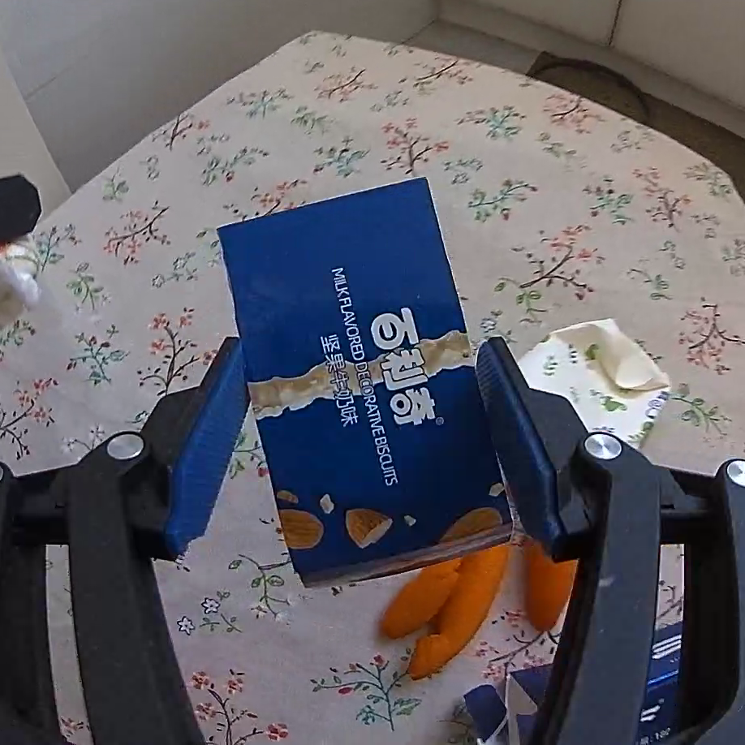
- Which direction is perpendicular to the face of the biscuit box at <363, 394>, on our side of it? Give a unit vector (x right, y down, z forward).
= (0.00, -0.01, -1.00)
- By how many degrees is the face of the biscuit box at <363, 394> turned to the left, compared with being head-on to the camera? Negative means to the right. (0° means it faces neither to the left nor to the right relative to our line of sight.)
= 1
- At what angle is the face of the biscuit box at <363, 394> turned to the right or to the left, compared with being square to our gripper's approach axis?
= 1 degree left.
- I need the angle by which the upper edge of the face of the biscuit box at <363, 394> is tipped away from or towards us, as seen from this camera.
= 2 degrees towards.
